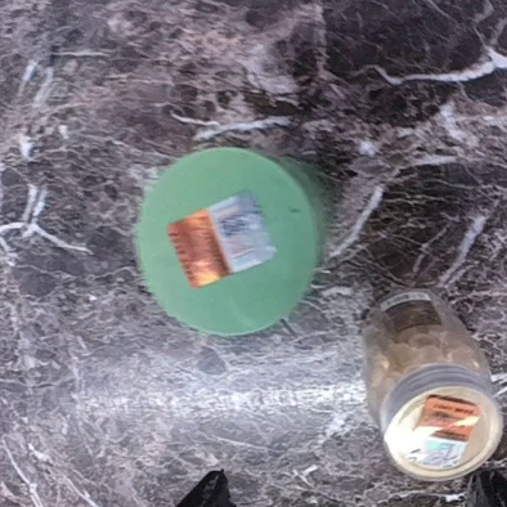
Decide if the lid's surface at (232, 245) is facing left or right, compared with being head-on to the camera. left
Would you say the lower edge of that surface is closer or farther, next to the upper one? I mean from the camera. farther
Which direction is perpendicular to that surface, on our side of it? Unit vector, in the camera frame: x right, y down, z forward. [-0.22, 0.20, -0.96]
